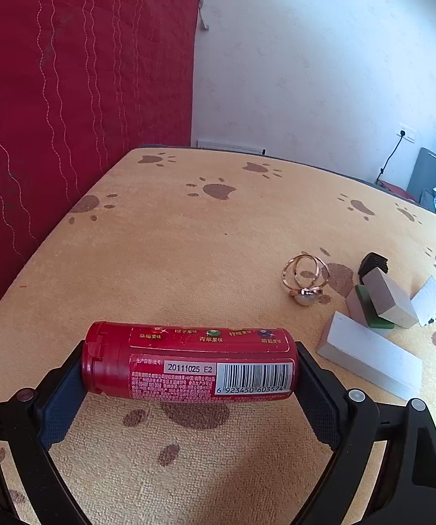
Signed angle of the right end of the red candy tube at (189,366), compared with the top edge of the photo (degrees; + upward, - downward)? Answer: -1
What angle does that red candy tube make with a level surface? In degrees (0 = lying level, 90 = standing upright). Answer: 0°.
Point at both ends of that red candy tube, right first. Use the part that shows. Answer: (297,362) and (81,357)
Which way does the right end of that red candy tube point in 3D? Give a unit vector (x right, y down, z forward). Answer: (0.99, 0.04, 0.13)
